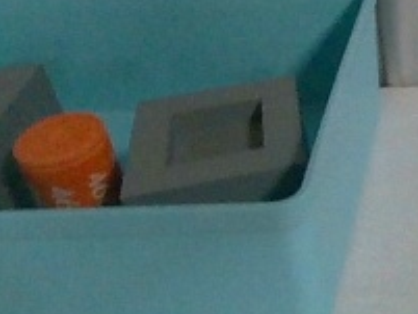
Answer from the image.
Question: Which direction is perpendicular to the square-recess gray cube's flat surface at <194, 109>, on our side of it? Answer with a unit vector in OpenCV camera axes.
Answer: [-0.23, -0.78, -0.58]

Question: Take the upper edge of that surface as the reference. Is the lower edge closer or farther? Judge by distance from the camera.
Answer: closer

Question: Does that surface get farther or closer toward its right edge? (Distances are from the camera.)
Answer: closer

